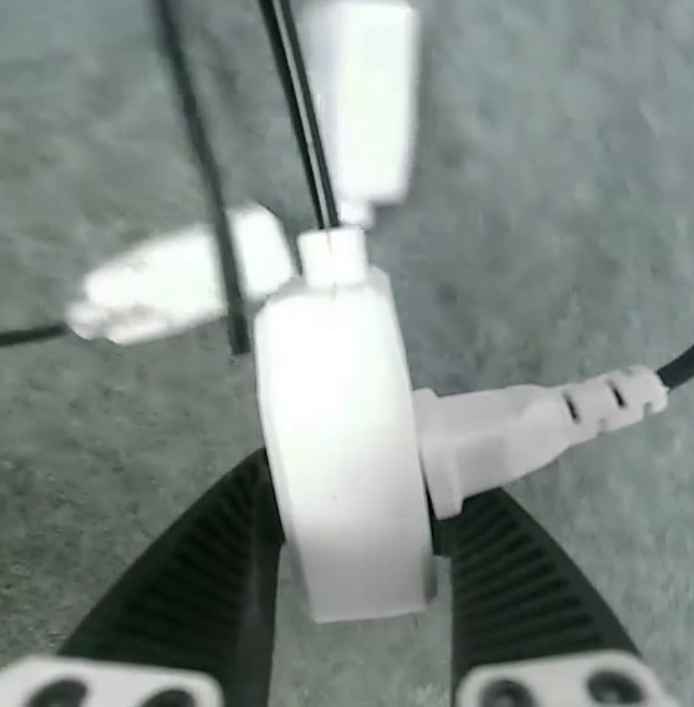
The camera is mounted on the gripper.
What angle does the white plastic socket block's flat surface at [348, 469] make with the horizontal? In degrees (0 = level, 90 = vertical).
21 degrees
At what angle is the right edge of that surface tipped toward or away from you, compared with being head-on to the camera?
2 degrees toward
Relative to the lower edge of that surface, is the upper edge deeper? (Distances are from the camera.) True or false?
False
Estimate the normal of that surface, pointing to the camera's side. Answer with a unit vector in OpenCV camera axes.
(-0.03, 0.10, -0.99)
